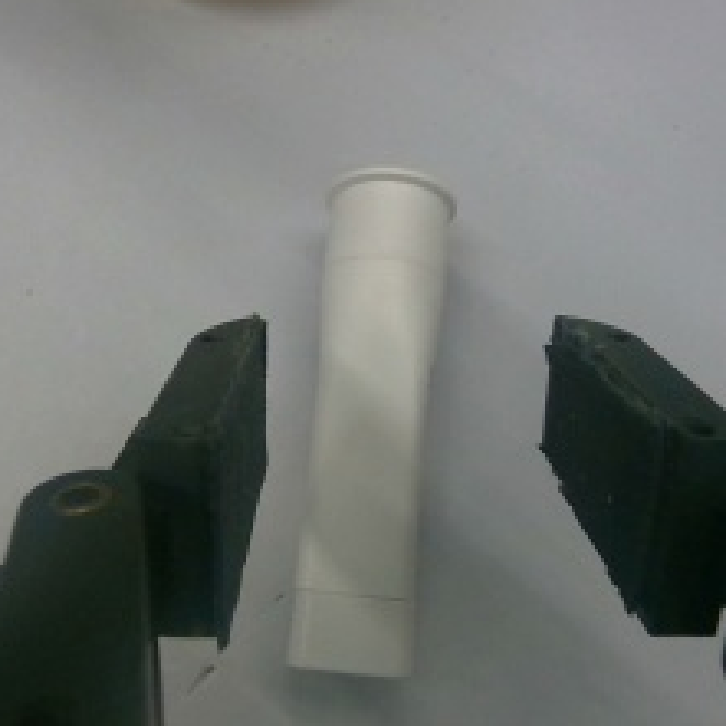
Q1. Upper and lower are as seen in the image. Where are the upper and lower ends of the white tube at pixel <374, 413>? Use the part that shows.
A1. <399, 171> and <346, 673>

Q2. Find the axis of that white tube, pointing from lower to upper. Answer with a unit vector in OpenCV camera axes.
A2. [0.11, -0.98, 0.17]

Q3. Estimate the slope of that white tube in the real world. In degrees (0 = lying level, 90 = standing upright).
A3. 9 degrees.

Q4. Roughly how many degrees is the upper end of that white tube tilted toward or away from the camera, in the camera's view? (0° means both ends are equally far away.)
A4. 7 degrees away.

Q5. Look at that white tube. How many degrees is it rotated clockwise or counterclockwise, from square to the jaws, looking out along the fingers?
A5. 7 degrees clockwise.

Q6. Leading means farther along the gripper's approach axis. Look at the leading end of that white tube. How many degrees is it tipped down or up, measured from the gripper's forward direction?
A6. 60 degrees up.

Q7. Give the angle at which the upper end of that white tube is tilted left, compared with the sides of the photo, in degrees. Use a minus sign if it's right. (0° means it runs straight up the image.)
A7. -6

